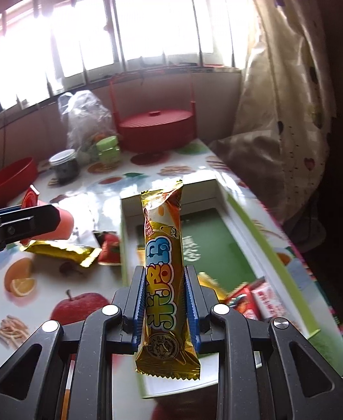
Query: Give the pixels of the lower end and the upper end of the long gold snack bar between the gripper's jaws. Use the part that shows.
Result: (x=167, y=381) and (x=161, y=181)
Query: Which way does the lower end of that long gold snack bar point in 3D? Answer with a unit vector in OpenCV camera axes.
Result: [0.05, 0.82, -0.58]
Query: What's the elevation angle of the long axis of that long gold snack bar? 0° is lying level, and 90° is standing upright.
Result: 16 deg.
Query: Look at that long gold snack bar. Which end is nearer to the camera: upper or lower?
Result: Lower.
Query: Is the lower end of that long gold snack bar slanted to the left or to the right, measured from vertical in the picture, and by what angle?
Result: Right by 2 deg.
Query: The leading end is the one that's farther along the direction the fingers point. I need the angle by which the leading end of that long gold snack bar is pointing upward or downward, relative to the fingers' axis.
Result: Up by 43 deg.
